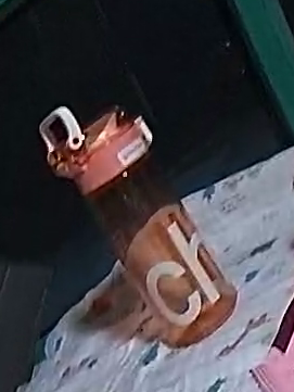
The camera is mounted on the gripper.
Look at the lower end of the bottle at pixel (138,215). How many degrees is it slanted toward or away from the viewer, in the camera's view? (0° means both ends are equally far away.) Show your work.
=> Ends: lower (209,334); upper (74,95)
Axis, upper to lower (right, down, forward): x=0.52, y=0.85, z=0.09
Result: 6 degrees away.
